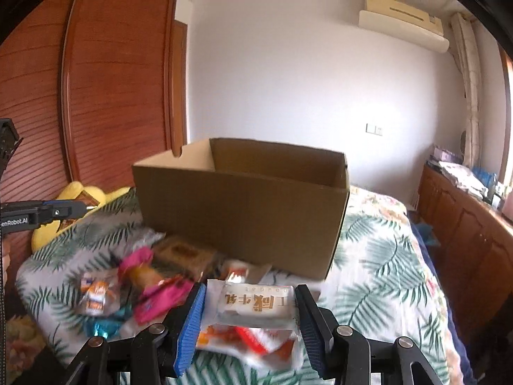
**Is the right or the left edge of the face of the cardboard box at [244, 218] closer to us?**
right

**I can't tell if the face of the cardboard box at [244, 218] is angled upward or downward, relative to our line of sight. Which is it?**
down

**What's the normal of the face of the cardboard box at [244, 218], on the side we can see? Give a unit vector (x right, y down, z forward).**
(-0.34, 0.38, -0.86)

